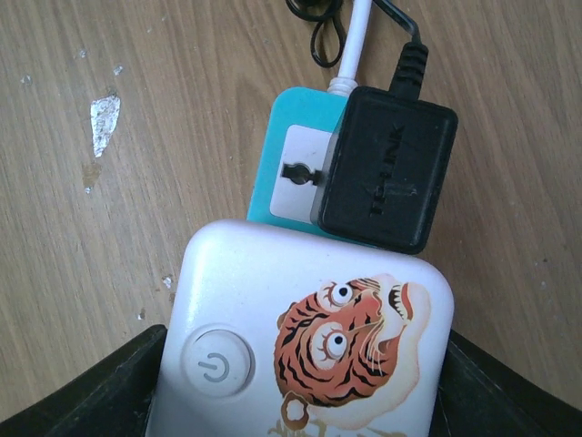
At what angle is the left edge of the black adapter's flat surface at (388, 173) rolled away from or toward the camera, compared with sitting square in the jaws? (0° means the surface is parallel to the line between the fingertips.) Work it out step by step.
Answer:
Normal (right, down, forward): [-0.08, 0.00, -1.00]
Line between the fingertips: [1.00, -0.01, -0.01]
Result: away from the camera by 4 degrees
